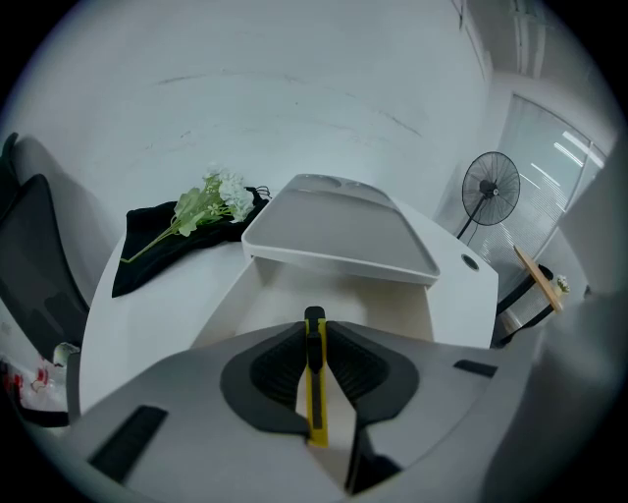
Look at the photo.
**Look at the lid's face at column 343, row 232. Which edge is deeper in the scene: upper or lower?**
Upper

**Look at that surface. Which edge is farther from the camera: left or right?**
Right

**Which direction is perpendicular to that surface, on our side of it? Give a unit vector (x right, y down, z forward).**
x=0.12, y=-0.73, z=-0.68

